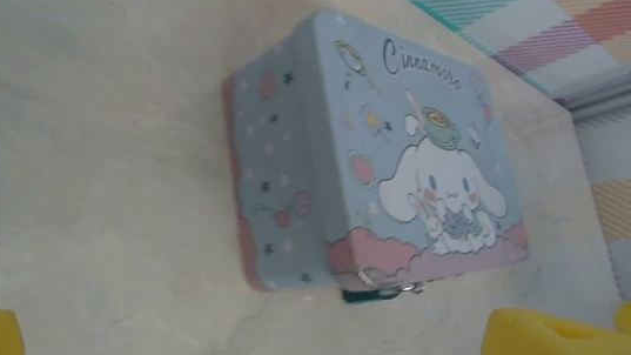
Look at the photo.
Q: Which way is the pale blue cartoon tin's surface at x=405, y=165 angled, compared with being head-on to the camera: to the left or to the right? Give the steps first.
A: Normal (right, down, forward): x=0.71, y=-0.24, z=-0.66
Result: to the right
